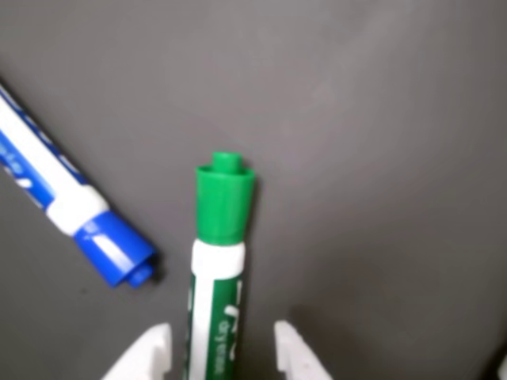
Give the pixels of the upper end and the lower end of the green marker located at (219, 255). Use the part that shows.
(228, 152) and (209, 379)
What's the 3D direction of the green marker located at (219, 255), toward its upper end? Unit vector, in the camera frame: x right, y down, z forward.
(0.10, -0.97, -0.22)
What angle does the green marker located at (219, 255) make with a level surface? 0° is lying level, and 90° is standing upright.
0°.
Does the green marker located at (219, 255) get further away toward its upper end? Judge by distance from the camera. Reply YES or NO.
NO
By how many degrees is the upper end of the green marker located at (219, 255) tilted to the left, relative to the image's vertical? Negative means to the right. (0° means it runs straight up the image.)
-5
